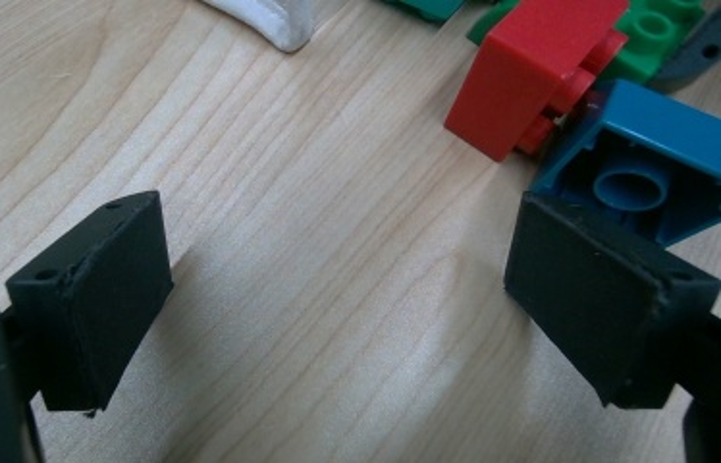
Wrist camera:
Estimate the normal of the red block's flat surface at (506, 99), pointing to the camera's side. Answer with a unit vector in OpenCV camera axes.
(-0.59, 0.70, -0.40)

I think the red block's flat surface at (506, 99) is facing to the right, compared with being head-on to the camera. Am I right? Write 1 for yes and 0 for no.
0

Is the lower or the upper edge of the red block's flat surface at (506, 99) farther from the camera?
Lower.

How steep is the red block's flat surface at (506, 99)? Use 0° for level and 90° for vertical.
89°.

